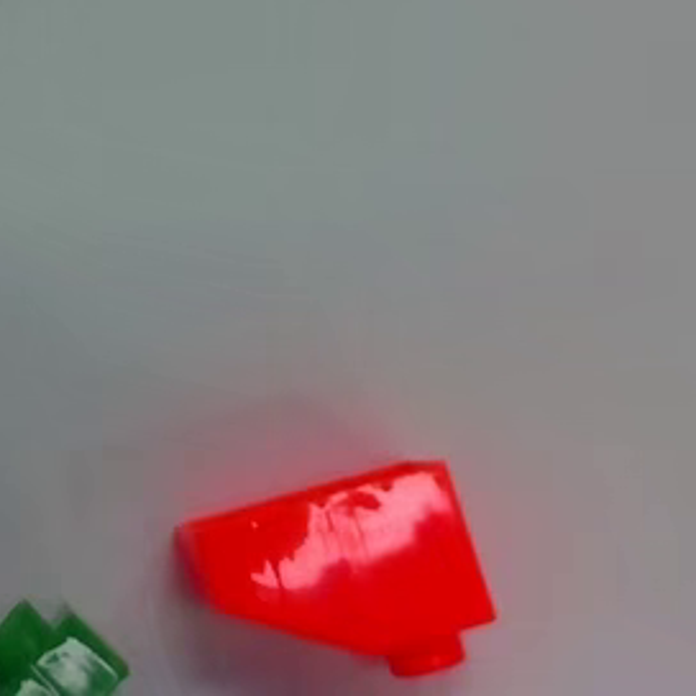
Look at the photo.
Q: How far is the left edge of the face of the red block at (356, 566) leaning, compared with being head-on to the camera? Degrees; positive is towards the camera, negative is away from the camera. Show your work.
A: Normal (right, down, forward): (0.19, -0.05, -0.98)
Result: 11
